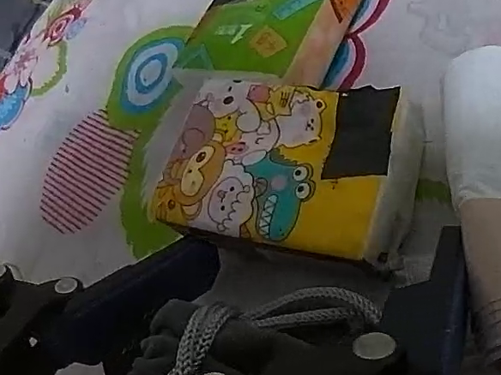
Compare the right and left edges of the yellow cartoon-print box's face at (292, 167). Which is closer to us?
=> the right edge
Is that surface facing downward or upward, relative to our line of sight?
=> upward
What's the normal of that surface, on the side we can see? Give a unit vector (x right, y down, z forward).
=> x=-0.47, y=-0.47, z=-0.75
